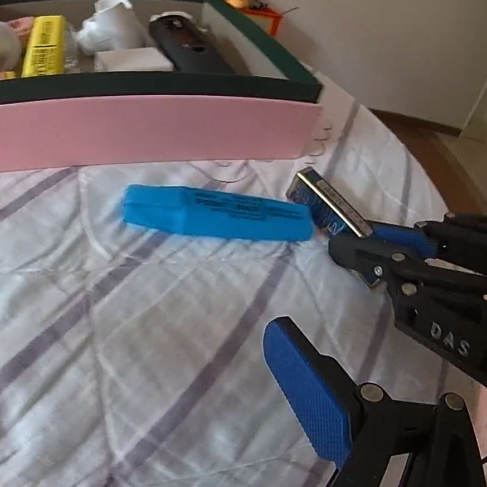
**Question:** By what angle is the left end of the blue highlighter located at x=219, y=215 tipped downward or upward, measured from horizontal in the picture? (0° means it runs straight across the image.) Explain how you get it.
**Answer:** Ends: left x=123, y=203; right x=313, y=227
Result: upward by 7°

